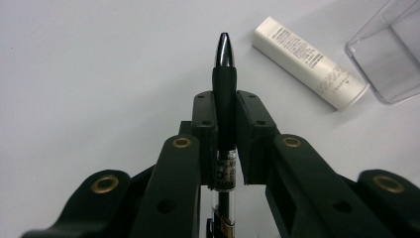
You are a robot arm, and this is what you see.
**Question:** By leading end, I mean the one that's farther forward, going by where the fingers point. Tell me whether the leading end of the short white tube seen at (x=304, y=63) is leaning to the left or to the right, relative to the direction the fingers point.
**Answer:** To the left

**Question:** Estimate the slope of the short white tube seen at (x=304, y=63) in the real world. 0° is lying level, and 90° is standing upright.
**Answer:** 3°

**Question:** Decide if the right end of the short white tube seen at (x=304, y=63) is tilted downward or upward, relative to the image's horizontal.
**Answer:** Downward

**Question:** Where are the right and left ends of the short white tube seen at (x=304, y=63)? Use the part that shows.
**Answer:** (x=355, y=101) and (x=256, y=28)

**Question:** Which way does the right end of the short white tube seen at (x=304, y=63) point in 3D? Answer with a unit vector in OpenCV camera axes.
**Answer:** (0.70, 0.67, -0.25)

